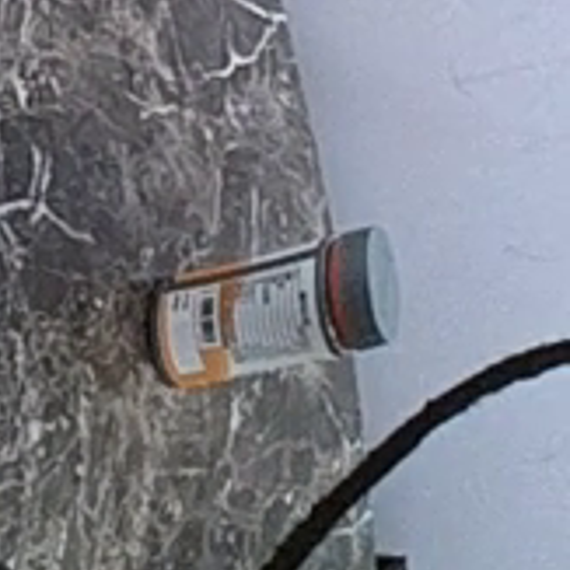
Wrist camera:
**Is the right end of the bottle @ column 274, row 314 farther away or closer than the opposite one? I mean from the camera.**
Closer

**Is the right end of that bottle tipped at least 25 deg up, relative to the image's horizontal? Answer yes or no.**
No

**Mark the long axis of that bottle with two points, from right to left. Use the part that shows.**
column 398, row 281 and column 150, row 341

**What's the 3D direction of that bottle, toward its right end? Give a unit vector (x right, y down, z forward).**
(0.92, -0.19, -0.35)

